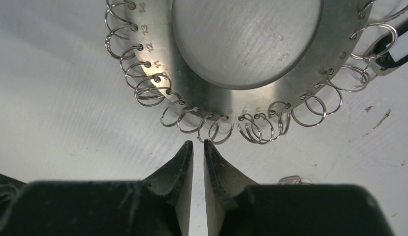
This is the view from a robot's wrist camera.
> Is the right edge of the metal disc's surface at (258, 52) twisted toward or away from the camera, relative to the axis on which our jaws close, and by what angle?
3° toward
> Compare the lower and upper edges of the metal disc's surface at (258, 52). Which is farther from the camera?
Lower
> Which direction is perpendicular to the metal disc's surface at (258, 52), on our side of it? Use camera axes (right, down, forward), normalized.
(-0.03, 0.50, -0.86)
